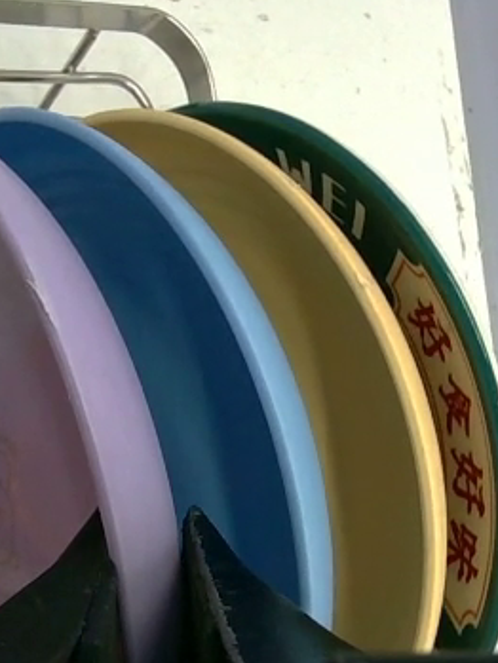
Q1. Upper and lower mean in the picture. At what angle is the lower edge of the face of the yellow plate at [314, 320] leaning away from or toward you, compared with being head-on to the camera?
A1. Away from me by 6°

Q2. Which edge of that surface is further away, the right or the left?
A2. The left edge

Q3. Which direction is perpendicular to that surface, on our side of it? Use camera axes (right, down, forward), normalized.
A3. x=-0.60, y=0.10, z=-0.79

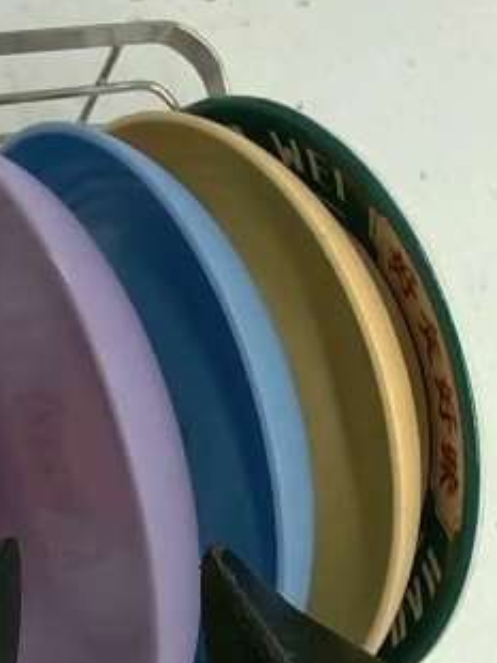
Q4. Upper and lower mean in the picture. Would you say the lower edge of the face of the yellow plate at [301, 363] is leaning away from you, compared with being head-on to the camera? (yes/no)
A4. Yes

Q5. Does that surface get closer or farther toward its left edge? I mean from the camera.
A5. Farther

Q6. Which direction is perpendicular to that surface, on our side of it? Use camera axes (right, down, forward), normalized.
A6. x=-0.70, y=0.11, z=-0.71

